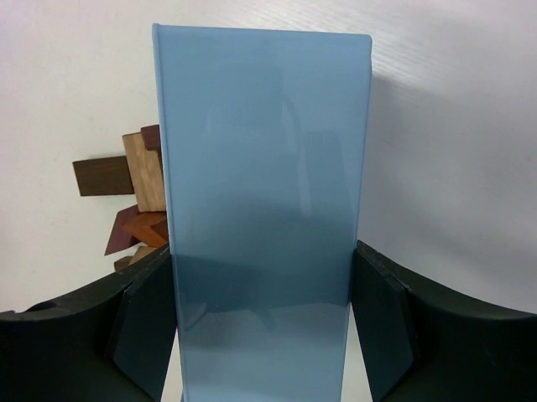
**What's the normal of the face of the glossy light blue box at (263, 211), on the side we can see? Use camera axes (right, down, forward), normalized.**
(0.08, 0.28, -0.96)

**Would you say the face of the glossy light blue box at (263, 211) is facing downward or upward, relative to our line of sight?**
downward

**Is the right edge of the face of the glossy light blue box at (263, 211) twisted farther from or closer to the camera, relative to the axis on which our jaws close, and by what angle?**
farther from the camera by 5 deg

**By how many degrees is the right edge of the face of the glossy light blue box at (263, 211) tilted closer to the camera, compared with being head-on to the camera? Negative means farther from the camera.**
-4

